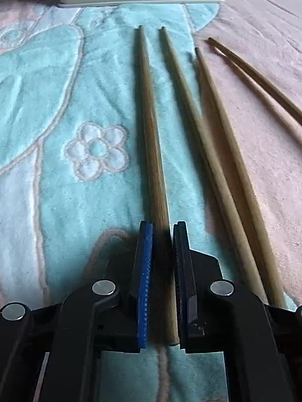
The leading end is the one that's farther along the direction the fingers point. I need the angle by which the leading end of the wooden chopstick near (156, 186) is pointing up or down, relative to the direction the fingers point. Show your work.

Ends: upper (141, 26); lower (174, 344)
Axis, lower to upper (right, down, forward): x=-0.08, y=-0.88, z=0.47
Fingers: x=0.03, y=-0.41, z=0.91
Result: Up by 38°.

